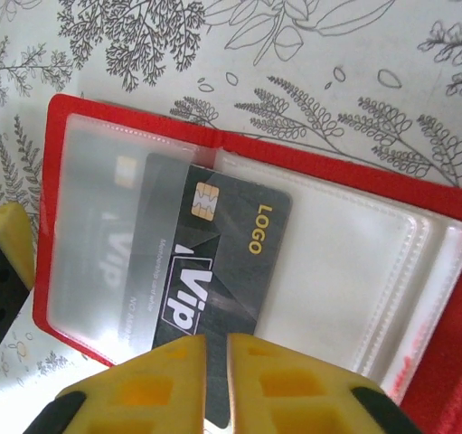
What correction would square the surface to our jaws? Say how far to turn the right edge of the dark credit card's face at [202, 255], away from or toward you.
Turn it away from me by 25°.
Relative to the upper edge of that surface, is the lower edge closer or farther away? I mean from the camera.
Farther away.
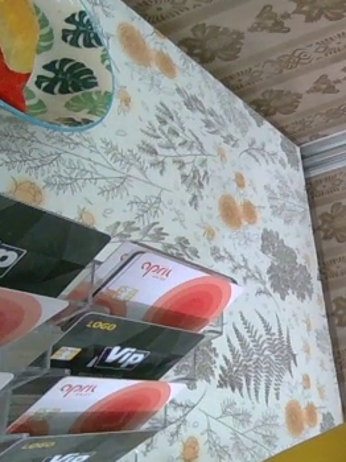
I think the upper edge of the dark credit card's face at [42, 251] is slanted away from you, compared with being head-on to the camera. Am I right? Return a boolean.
False
